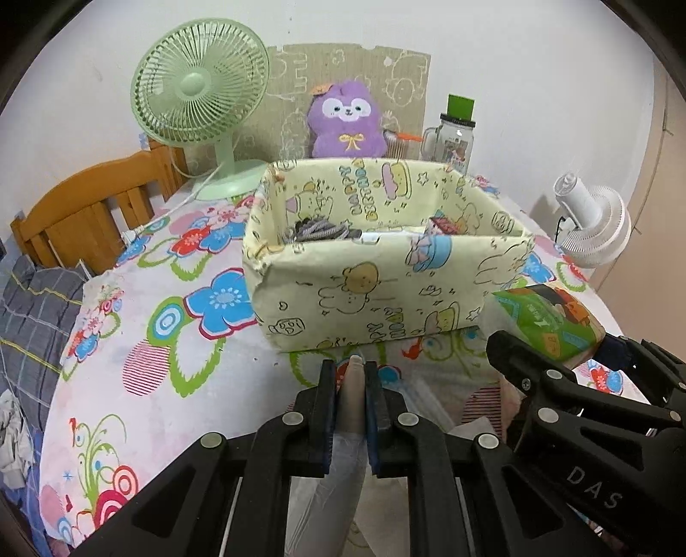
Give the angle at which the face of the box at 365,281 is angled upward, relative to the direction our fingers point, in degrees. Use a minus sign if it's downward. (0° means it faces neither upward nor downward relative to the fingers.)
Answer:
-34
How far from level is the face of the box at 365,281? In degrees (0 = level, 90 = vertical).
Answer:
87 degrees.
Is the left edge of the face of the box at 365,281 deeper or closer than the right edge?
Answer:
Closer.
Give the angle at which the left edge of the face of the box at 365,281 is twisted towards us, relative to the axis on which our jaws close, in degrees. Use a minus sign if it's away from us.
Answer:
9
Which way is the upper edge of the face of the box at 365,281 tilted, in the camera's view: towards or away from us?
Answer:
Towards.
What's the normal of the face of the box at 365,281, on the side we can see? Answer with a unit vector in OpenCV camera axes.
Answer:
[0.16, 0.70, -0.70]
